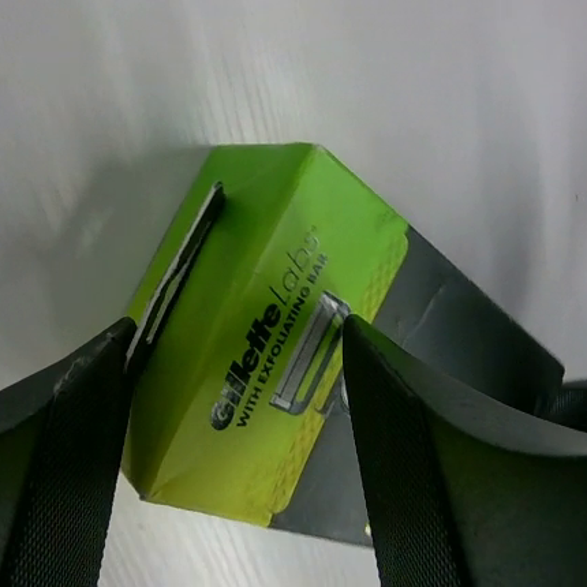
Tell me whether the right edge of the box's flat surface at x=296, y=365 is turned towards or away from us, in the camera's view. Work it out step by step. Normal (right, down, forward): (0.65, 0.24, -0.72)
Result: Away from us.
